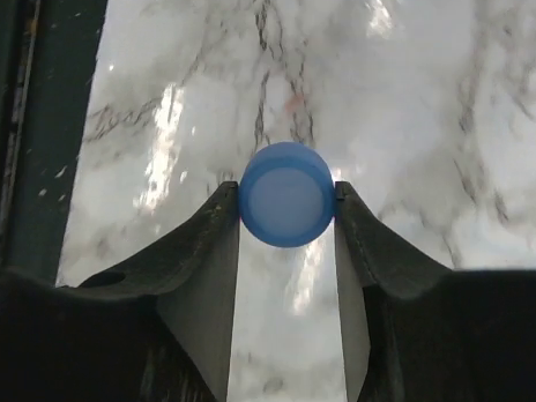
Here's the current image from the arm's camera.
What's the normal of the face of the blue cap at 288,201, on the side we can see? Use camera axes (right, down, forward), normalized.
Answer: x=-0.06, y=0.30, z=-0.95
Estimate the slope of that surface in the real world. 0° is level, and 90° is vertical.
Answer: 4 degrees.
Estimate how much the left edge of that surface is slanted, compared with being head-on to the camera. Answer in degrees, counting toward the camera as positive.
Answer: -1
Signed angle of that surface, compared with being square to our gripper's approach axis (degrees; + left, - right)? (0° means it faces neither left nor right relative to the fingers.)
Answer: -1
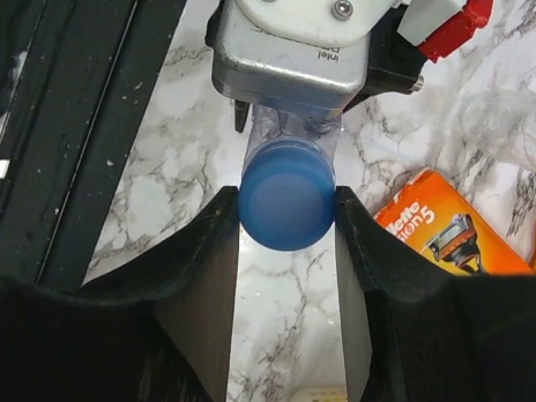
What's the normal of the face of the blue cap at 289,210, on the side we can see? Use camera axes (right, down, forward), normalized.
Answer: x=0.01, y=0.38, z=-0.92
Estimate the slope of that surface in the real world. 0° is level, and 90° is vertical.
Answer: 7 degrees.
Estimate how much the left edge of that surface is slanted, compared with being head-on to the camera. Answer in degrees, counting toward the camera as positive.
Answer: 3
